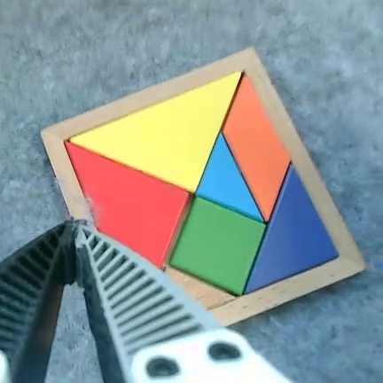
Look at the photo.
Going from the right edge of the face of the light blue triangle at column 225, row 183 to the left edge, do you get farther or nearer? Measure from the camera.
Nearer

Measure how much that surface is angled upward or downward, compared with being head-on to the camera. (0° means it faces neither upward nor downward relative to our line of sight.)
Upward by 11°

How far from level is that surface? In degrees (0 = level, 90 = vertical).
0°

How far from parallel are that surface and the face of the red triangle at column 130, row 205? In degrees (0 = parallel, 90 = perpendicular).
0°

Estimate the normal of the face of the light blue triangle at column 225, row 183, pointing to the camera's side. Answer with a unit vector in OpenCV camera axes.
[0.16, -0.17, -0.97]

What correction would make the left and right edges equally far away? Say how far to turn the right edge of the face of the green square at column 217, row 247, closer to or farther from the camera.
Turn it closer to the camera by 13°

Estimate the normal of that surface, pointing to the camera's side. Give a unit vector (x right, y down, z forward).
[0.16, -0.16, -0.97]

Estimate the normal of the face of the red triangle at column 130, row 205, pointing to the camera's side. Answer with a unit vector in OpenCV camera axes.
[0.16, -0.17, -0.97]

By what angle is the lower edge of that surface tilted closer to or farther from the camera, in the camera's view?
Closer to the camera by 8°

